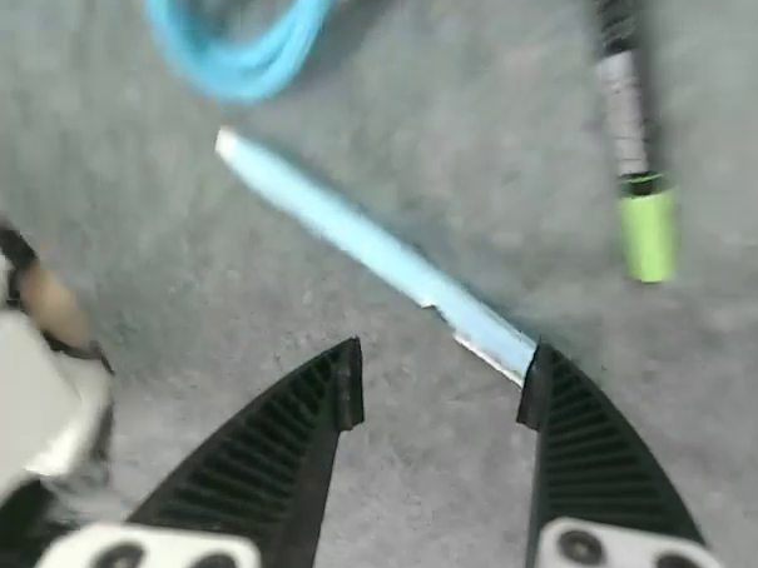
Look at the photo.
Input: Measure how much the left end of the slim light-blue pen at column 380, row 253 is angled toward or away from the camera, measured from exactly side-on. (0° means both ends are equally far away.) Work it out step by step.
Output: Ends: left column 216, row 133; right column 535, row 366
Axis, right to left (right, down, forward): (-0.81, -0.58, -0.10)
Result: 5° toward the camera
